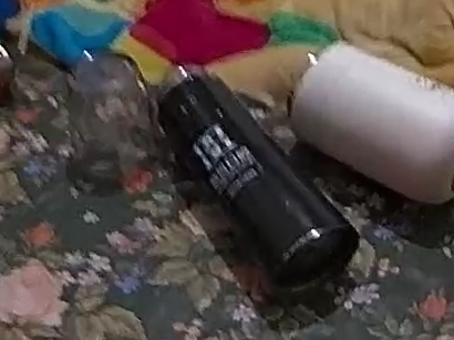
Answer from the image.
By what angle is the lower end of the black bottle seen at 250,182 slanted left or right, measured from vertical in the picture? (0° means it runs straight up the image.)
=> 39 deg right
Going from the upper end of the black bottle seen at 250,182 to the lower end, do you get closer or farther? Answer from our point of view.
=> closer
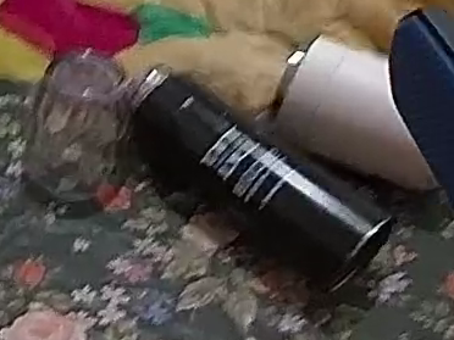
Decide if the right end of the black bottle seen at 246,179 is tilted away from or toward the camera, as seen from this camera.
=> toward
